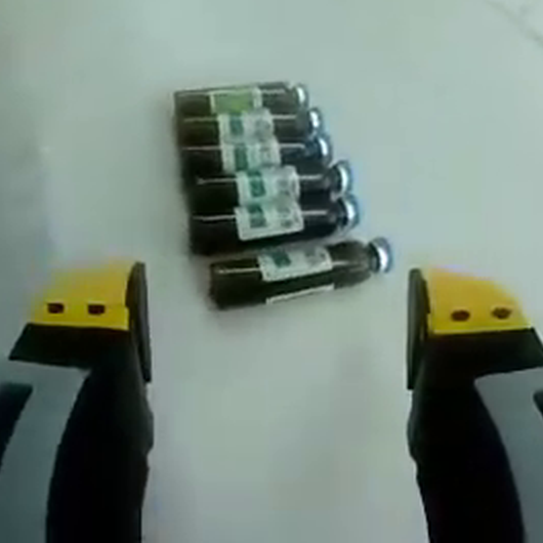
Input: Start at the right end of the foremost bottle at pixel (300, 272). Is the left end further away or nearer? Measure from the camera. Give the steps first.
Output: Ends: left (208, 287); right (391, 251)
Axis, right to left (right, down, forward): [-0.97, 0.18, -0.14]
Result: Nearer.
